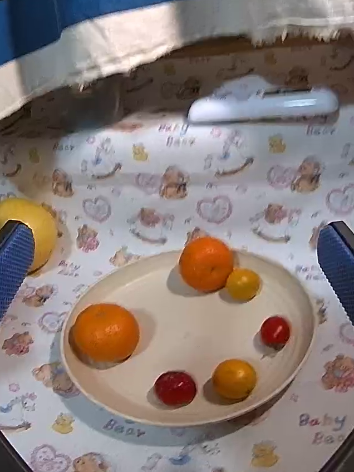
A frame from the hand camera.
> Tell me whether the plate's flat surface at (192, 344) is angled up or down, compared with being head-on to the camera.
Up
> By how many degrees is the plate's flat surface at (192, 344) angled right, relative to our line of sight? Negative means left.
-9
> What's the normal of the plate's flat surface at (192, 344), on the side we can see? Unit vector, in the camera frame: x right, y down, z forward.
(-0.15, -0.84, -0.52)
